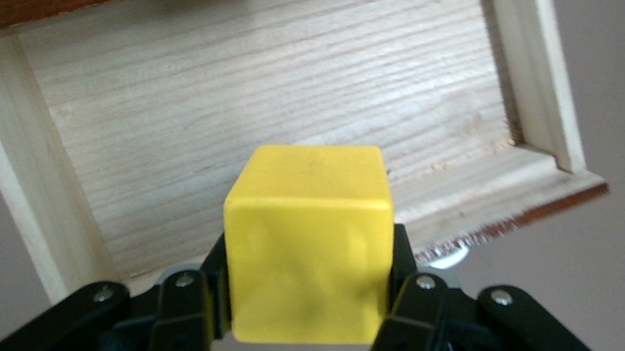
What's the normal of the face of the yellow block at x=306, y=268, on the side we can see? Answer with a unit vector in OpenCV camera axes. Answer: (-0.11, 0.37, -0.92)
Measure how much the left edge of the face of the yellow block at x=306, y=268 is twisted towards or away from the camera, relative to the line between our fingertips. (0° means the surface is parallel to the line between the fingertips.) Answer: Away from the camera by 3°.
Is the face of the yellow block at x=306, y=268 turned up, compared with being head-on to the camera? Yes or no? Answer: No.
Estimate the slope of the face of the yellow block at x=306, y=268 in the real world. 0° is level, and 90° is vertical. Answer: 12°.
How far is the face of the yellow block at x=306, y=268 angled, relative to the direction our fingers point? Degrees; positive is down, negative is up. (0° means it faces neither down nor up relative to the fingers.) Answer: 4
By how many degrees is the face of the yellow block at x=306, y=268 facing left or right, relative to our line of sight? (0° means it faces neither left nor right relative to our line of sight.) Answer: Left by 8°.
